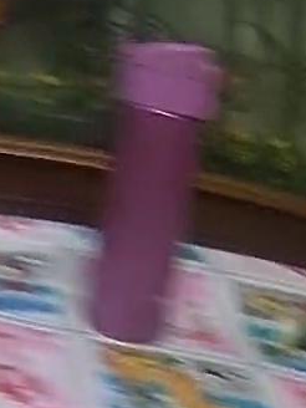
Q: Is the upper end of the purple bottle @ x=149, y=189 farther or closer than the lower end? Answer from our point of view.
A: closer
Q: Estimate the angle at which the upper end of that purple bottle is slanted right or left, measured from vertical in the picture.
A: 11° right
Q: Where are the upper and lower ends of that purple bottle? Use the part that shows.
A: x=175, y=39 and x=115, y=339
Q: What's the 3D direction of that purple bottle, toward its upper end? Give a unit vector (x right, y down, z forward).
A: [0.24, -0.95, -0.22]
